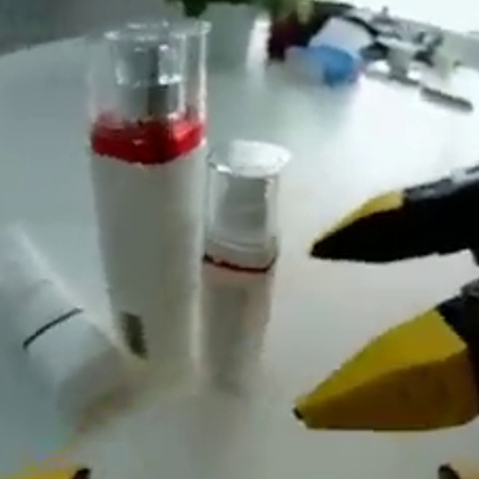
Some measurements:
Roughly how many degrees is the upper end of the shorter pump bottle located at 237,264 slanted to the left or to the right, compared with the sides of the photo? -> To the right by 4°
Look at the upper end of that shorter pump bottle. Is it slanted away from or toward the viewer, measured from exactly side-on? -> Toward the viewer
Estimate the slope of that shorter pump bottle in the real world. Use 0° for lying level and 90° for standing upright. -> 84°
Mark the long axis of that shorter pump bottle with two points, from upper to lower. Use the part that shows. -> 245,140 and 229,389
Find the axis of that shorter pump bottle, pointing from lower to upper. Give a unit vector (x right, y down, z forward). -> (0.06, -0.88, -0.47)
